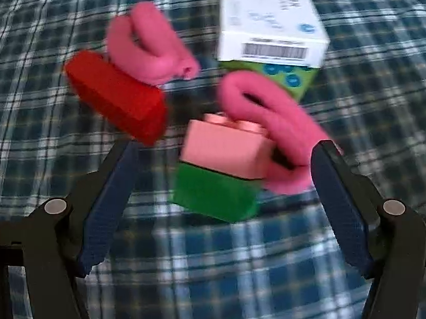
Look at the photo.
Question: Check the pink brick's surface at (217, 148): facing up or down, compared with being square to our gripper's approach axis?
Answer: up

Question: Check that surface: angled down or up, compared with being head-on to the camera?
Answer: up

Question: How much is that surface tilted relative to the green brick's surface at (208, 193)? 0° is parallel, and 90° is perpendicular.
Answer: 16°

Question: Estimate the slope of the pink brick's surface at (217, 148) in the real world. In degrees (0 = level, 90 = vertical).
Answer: 23°

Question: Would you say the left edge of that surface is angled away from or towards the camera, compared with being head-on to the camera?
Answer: away

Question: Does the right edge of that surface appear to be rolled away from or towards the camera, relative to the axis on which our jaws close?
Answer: towards

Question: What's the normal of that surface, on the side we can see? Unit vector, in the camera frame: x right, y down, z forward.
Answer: (-0.33, -0.11, -0.94)

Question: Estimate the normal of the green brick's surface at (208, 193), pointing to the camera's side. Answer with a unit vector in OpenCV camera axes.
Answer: (-0.32, 0.17, -0.93)

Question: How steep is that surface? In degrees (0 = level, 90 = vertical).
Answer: 36°

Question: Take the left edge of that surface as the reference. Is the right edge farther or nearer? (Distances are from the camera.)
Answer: nearer

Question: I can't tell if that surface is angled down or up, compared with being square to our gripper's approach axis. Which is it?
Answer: up

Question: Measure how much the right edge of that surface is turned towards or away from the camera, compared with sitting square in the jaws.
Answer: 18° towards

